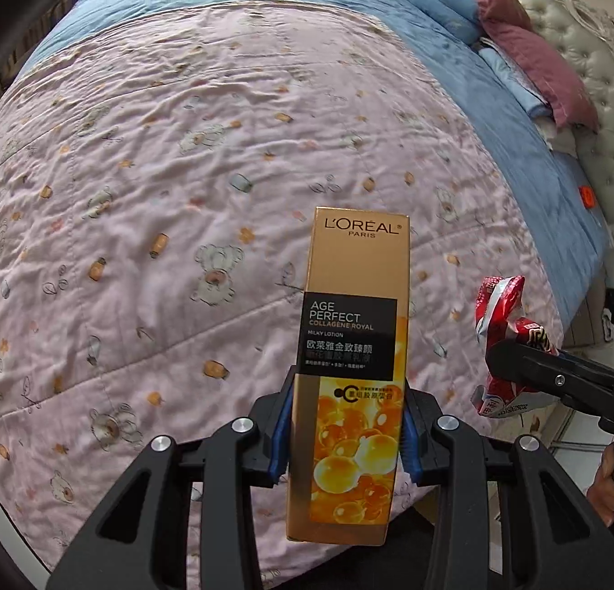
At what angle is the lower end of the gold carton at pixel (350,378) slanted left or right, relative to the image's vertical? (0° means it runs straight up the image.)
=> 3° left
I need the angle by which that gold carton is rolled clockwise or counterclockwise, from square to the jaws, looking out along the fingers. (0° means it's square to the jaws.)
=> 3° clockwise
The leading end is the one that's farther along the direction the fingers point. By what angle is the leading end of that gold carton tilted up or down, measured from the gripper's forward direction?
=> 64° up
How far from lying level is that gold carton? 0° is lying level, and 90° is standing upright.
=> 2°
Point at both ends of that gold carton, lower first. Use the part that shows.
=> (340,544) and (358,209)
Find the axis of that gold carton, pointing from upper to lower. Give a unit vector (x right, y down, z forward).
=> [-0.08, 0.98, -0.20]
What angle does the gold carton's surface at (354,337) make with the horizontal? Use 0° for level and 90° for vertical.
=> 23°
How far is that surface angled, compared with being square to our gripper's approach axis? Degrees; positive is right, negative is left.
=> -1
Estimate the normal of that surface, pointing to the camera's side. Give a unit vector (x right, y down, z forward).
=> [-0.13, -0.24, -0.96]
